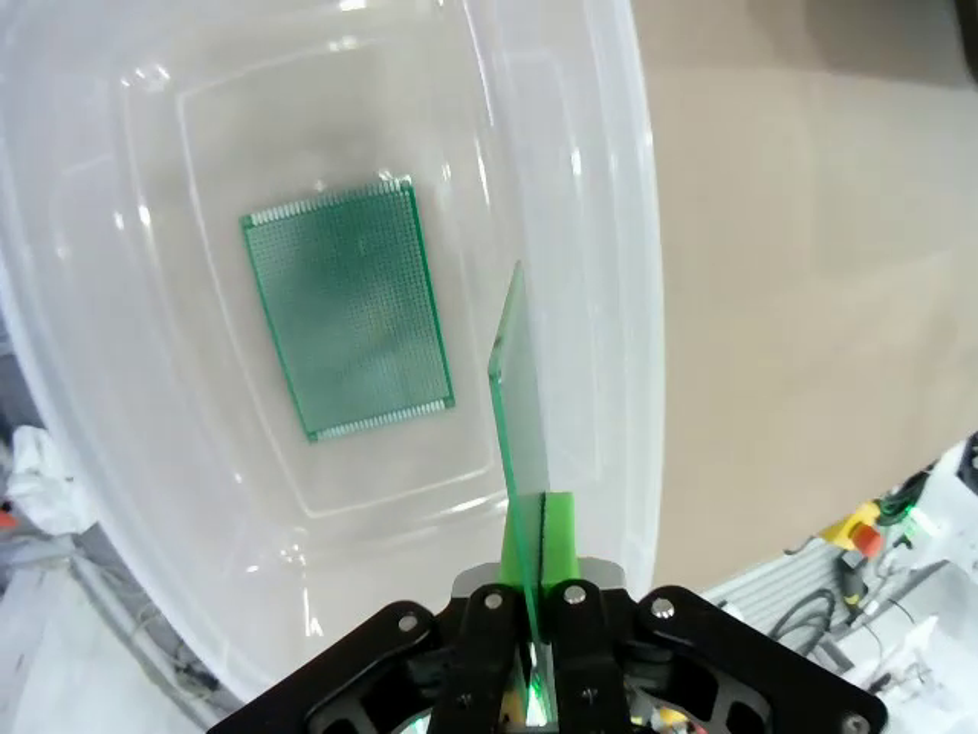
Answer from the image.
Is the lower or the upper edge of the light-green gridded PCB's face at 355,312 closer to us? upper
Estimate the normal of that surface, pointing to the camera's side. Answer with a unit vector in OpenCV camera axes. (0.25, 0.38, -0.89)
